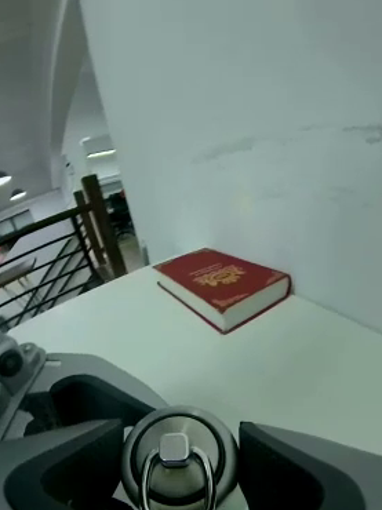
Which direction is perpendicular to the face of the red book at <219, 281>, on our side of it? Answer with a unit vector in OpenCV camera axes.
x=-0.15, y=-0.94, z=-0.31
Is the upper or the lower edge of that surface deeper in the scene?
The upper edge.
